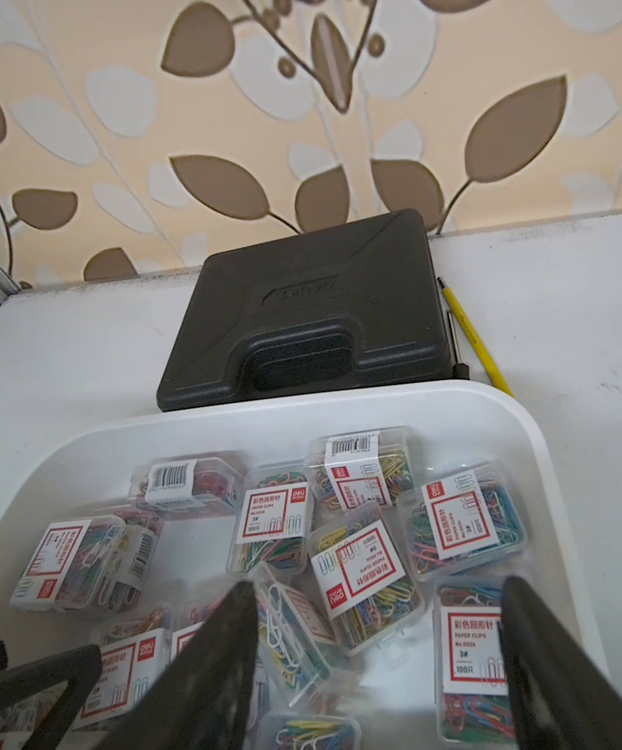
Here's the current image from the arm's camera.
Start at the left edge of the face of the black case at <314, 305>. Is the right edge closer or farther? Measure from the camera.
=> Closer.
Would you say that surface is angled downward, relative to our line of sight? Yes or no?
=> No.
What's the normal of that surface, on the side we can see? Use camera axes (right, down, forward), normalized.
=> [-0.34, -0.61, -0.72]
